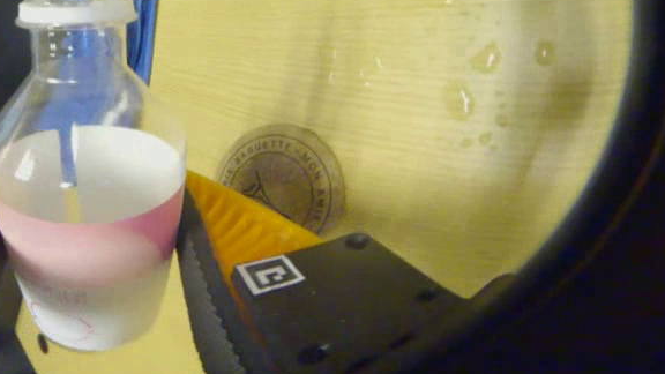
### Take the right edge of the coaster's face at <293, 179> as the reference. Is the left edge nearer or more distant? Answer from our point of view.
more distant

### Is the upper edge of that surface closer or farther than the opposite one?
closer

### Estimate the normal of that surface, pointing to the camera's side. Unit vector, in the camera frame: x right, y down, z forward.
x=-0.45, y=0.16, z=-0.88

